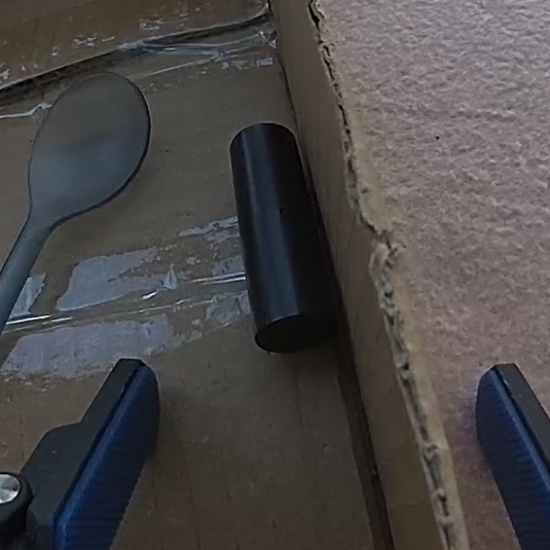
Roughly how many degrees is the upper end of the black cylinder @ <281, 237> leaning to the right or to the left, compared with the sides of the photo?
8° left
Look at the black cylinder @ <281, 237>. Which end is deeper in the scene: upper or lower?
upper
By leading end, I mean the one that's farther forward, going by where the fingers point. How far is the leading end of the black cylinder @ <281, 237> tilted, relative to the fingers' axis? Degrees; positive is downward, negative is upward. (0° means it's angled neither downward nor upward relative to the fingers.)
-42
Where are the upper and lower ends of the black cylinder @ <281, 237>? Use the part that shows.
<265, 122> and <298, 351>
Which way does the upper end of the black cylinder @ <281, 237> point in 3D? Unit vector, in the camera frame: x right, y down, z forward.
x=-0.12, y=-0.88, z=0.46
